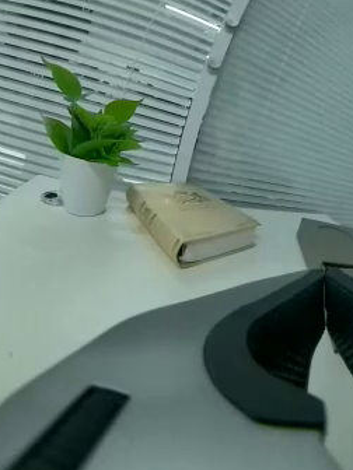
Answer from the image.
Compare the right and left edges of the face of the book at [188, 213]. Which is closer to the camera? left
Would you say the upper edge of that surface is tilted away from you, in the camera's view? yes
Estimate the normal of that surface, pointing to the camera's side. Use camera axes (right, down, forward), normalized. (0.09, -0.87, -0.49)
